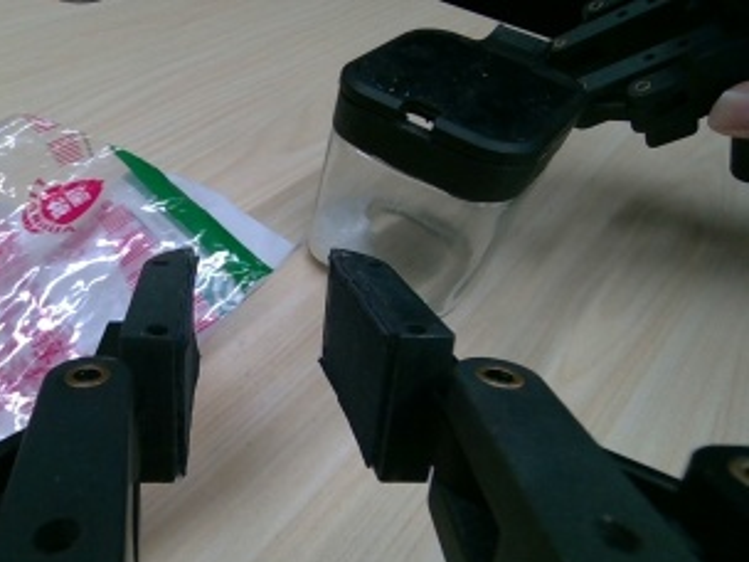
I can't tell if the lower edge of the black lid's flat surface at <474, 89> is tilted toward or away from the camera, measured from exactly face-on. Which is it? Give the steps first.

Normal (right, down, forward): (0.25, -0.66, -0.71)
Result: toward the camera

